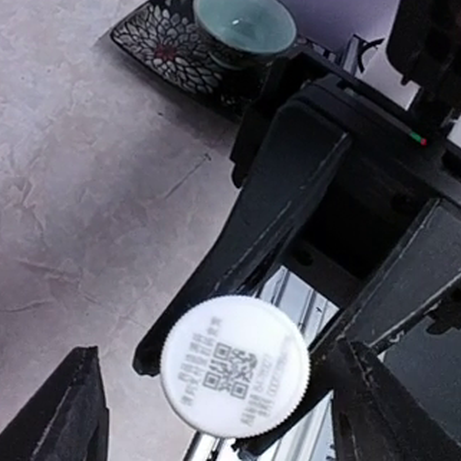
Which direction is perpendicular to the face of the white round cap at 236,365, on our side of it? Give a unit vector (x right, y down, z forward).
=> (0.06, -0.21, -0.98)
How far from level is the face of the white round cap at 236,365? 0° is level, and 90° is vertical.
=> 22 deg
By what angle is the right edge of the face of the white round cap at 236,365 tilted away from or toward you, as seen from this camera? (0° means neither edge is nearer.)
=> 4 deg away
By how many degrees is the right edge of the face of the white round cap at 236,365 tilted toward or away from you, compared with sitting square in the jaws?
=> 3 deg away
